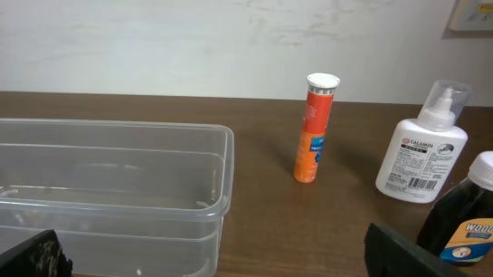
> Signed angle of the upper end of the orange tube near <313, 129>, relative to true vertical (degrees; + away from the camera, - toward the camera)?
-2
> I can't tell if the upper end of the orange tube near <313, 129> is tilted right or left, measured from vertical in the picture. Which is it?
right
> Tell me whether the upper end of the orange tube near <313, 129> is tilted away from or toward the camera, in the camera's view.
toward the camera
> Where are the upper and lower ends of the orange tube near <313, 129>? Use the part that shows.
<325, 73> and <302, 182>
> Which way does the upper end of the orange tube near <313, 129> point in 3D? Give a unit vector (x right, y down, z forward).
(0.05, -0.84, -0.55)
